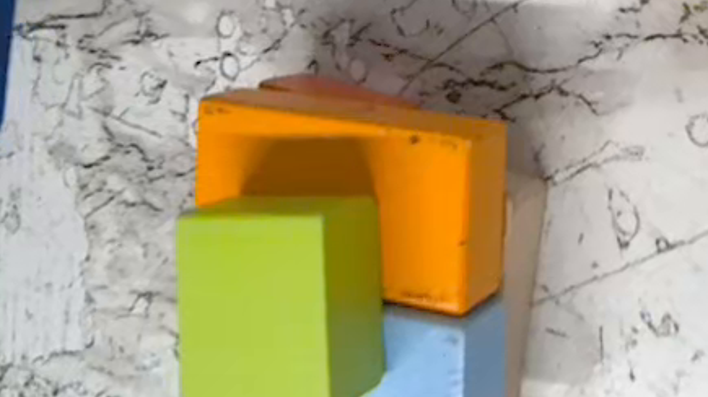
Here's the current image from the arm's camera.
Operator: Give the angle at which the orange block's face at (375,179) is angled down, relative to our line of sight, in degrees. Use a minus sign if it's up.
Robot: 13
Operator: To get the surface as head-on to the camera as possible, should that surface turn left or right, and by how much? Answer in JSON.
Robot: {"turn": "right", "degrees": 35}
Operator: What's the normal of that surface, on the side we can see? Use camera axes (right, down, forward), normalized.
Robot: x=-0.58, y=0.19, z=-0.79
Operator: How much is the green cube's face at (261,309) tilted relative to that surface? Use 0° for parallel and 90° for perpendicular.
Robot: 0 degrees.
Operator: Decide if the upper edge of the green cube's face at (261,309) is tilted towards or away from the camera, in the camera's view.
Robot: Towards.
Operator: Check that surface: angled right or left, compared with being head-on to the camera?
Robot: Left.
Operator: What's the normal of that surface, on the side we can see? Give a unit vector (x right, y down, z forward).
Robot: x=-0.58, y=0.19, z=-0.79
